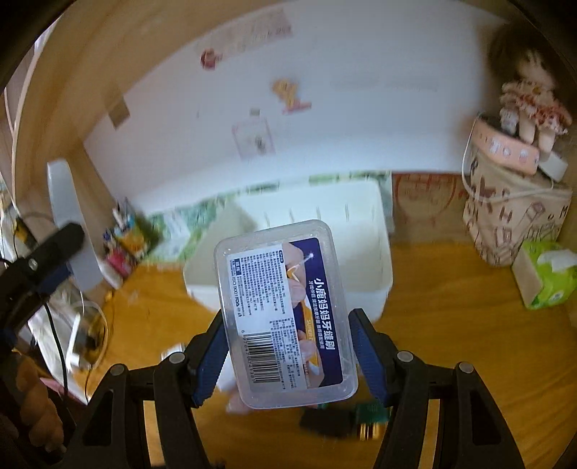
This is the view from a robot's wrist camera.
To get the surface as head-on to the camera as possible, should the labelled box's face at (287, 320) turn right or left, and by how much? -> Turn it 8° right
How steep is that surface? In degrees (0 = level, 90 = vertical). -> 34°
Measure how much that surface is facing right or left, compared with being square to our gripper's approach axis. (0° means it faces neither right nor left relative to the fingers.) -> 8° left
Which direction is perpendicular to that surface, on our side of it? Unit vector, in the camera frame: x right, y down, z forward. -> (-0.14, -0.28, -0.95)
